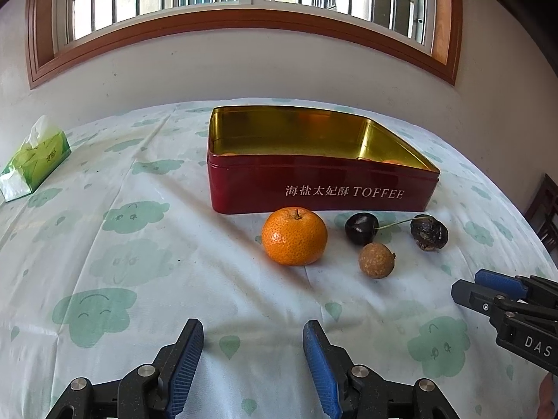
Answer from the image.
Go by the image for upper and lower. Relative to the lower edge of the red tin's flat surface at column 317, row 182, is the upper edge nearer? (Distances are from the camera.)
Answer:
yep
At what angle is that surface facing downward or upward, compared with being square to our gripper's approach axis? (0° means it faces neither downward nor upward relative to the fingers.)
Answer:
down by 33 degrees
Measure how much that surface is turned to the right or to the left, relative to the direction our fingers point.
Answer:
right by 8 degrees
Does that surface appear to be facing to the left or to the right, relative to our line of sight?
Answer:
right
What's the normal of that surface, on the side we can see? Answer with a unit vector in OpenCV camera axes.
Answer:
x=0.20, y=0.58, z=-0.79
